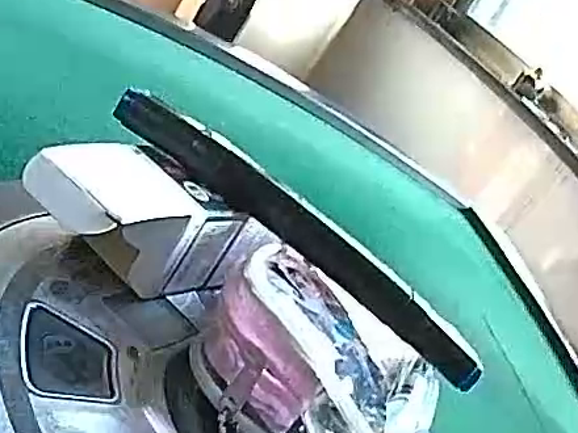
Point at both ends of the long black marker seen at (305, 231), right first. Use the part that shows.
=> (475, 379) and (117, 103)
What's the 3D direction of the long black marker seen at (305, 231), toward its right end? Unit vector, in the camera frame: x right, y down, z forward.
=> [0.82, 0.58, 0.02]
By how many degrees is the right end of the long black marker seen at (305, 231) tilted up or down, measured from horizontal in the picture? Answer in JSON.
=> {"direction": "down", "degrees": 38}
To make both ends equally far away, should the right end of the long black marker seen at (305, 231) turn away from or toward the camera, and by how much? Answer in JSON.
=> {"turn": "toward", "degrees": 3}
